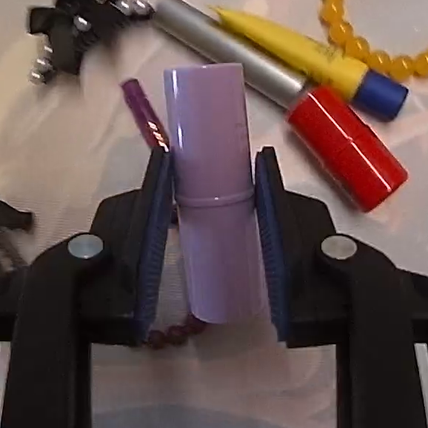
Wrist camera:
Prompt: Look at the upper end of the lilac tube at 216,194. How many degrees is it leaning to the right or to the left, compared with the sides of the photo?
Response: To the left by 8°.

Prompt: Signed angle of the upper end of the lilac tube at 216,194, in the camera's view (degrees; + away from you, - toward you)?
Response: -20

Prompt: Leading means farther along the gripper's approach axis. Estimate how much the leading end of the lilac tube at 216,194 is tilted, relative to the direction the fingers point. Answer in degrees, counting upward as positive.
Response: 75

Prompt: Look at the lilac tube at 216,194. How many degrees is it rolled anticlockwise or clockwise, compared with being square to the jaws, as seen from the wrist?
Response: Anticlockwise by 8°.

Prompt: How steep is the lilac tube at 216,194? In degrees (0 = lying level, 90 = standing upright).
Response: 24°.

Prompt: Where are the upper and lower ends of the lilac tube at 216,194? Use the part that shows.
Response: 199,66 and 234,322

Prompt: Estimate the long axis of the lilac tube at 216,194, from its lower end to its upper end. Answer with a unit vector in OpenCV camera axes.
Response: [-0.12, -0.93, -0.35]

